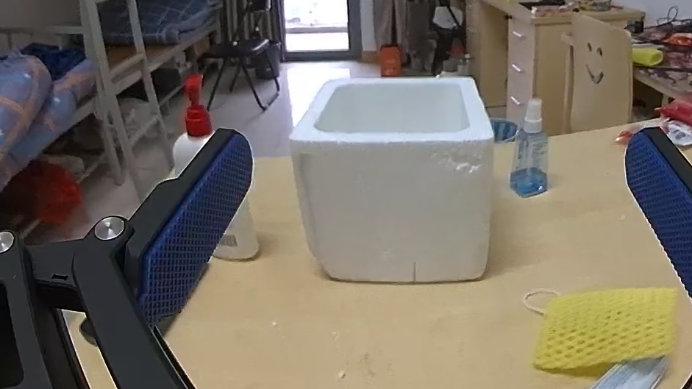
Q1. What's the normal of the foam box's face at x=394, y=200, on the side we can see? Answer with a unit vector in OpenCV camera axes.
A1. [-0.15, 0.52, -0.84]

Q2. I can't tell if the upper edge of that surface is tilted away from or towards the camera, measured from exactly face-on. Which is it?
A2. towards the camera

